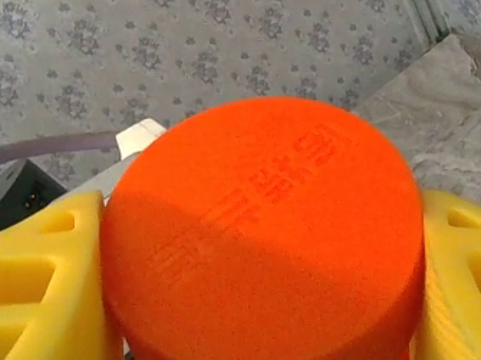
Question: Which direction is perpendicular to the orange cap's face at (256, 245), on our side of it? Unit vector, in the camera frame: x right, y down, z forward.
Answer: x=-0.10, y=-0.56, z=-0.82

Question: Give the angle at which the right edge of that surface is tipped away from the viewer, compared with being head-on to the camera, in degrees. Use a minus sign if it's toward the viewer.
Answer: -5

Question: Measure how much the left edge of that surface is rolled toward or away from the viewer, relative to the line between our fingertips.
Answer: 4° away.

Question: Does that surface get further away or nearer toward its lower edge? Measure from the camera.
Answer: Nearer.

